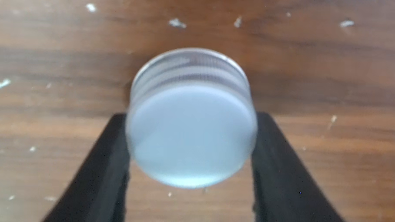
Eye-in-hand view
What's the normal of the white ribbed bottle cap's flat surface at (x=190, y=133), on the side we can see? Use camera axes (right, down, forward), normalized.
(0.06, 0.63, -0.77)

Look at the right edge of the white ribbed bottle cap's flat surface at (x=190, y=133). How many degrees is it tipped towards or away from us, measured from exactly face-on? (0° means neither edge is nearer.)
away by 3 degrees

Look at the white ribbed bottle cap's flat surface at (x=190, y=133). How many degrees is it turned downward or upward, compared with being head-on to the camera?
down by 42 degrees

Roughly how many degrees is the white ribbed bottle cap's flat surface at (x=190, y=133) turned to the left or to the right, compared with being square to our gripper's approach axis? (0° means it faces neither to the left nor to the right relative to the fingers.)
right by 1 degree

